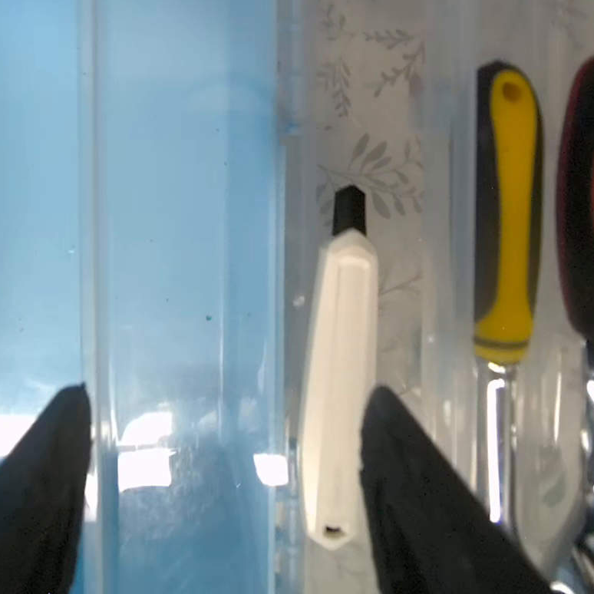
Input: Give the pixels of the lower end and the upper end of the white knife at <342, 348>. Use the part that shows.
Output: <323, 548> and <356, 185>
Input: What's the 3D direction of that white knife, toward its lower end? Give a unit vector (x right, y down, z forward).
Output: x=-0.11, y=0.95, z=0.28
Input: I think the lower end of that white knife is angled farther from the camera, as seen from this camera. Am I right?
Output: Yes
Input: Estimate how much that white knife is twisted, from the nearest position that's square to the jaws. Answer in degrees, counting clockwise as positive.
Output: 6
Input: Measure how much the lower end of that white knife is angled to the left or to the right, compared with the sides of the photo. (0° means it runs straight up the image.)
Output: To the left by 5°
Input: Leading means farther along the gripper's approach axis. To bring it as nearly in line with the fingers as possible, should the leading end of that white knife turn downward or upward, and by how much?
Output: Turn it downward by 63°
